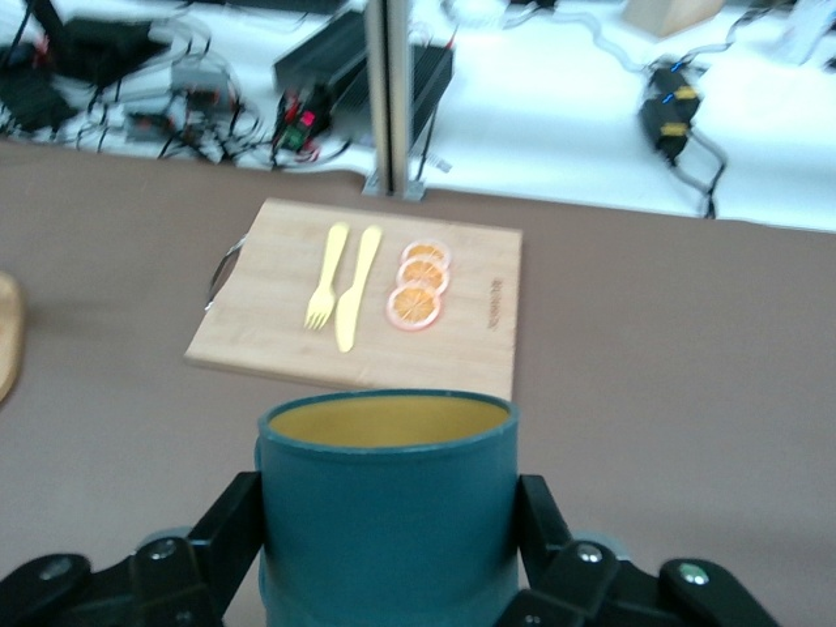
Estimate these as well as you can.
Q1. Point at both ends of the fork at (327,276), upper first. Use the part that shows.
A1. (340,221) and (314,330)

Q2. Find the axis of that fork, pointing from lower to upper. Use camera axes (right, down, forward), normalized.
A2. [0.08, -0.81, 0.59]

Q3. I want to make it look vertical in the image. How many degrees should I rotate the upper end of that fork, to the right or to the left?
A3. Turn it 13° left.

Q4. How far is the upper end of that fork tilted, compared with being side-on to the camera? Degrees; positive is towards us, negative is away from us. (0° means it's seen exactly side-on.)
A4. -39

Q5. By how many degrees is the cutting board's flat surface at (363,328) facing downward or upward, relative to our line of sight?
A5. 35° up.

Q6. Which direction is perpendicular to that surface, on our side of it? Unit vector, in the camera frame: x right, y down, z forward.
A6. [0.01, -0.59, -0.80]

